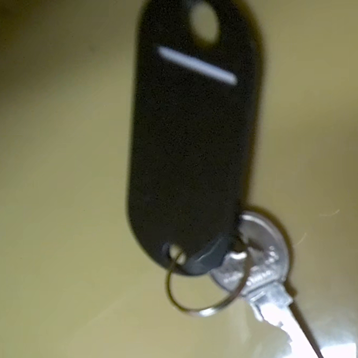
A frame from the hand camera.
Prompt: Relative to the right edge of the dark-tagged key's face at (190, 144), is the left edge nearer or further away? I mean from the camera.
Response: further away

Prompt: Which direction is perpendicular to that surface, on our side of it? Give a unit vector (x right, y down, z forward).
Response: (-0.57, 0.05, -0.82)

